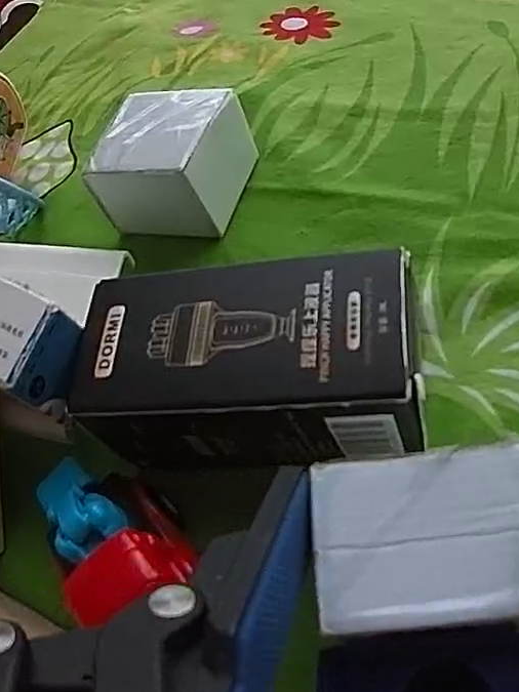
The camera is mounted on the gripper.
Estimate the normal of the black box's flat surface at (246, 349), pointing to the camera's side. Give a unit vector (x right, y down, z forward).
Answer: x=-0.30, y=-0.47, z=-0.83
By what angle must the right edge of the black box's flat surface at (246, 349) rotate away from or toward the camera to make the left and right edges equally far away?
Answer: Turn it away from the camera by 21 degrees.
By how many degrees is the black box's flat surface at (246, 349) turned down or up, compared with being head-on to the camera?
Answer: Up by 30 degrees.
